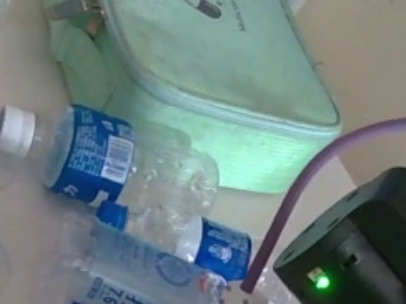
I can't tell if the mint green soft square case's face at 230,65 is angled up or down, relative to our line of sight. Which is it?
up
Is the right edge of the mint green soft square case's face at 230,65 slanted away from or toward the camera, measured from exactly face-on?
away from the camera
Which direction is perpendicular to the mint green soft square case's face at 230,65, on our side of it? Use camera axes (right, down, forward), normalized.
[0.51, -0.65, -0.56]
